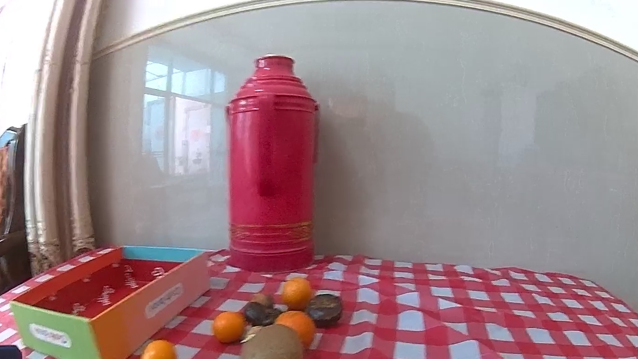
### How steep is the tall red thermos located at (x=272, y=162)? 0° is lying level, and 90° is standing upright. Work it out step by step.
Ends: upper (x=275, y=54); lower (x=274, y=272)
Axis, lower to upper (right, down, forward): (0.01, -1.00, -0.06)
Up: (0.02, -1.00, -0.05)
Result: 90°

